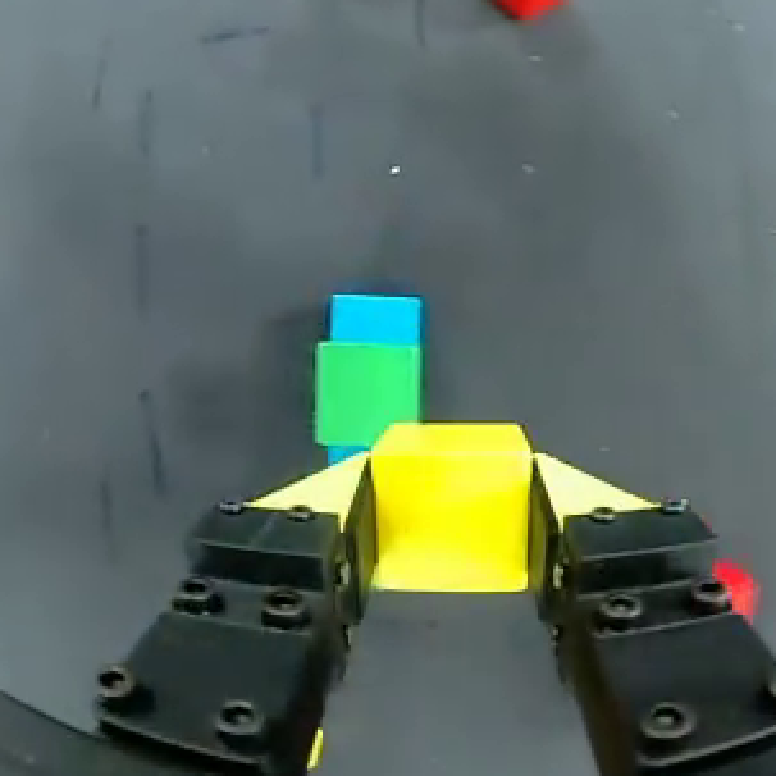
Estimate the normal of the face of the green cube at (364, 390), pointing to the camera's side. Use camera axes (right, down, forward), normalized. (-0.04, 0.13, -0.99)
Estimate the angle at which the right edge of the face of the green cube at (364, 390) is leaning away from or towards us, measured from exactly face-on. Towards us by 5 degrees.
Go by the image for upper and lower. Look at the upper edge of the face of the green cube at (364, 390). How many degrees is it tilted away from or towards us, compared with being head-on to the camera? Towards us by 8 degrees.
